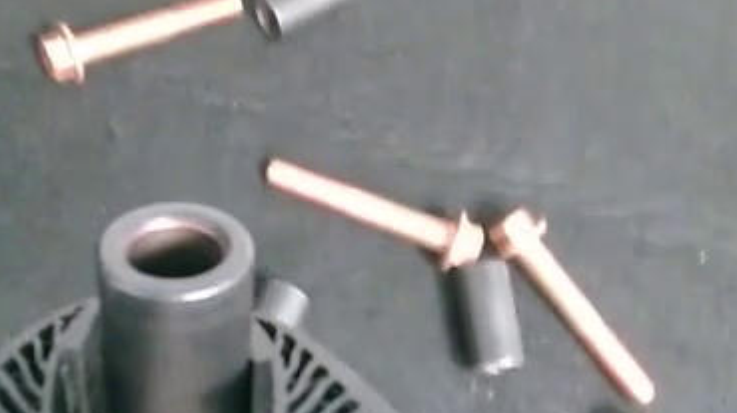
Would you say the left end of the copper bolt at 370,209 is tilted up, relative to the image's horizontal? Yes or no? Yes.
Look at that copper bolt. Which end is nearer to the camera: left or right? The left end.
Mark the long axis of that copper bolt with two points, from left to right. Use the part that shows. 265,169 and 481,251
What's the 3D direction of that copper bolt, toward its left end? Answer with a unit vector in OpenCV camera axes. x=-0.92, y=-0.36, z=-0.17
